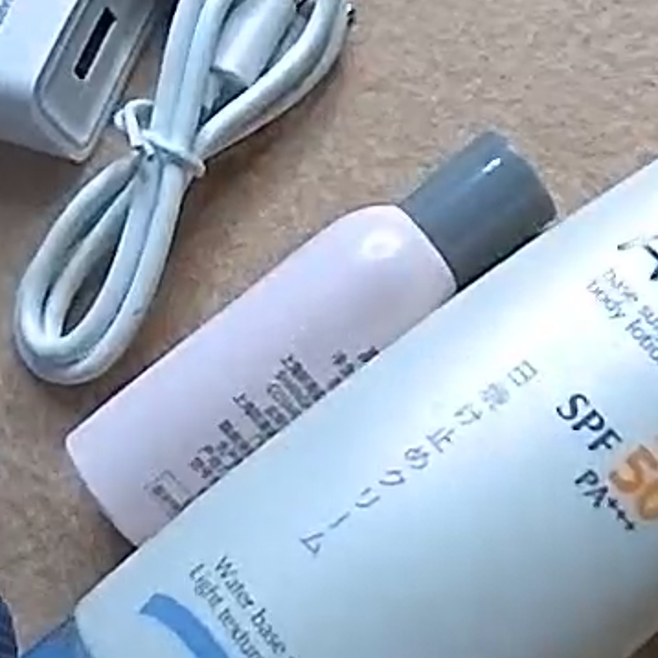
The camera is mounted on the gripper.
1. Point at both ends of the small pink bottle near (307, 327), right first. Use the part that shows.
(528, 163) and (89, 492)
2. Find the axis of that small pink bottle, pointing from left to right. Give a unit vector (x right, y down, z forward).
(0.80, -0.60, 0.06)
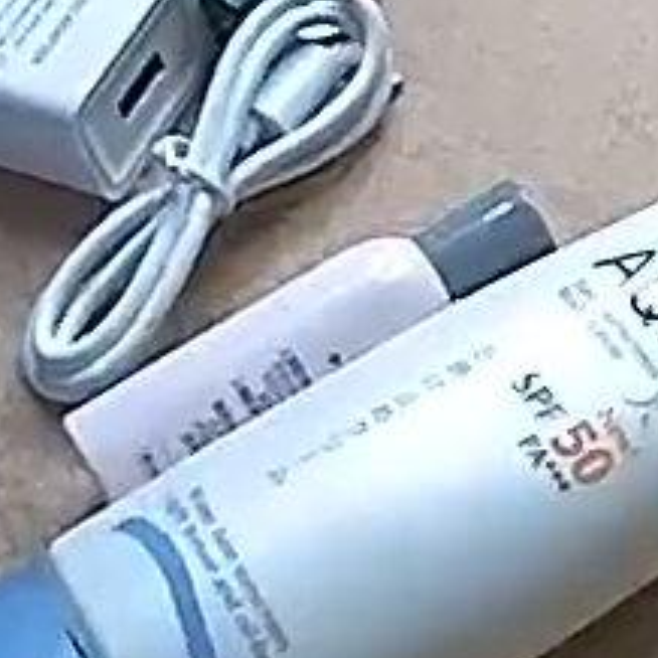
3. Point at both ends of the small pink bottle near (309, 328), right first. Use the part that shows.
(541, 205) and (78, 452)
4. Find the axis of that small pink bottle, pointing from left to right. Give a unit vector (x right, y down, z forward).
(0.87, -0.47, 0.13)
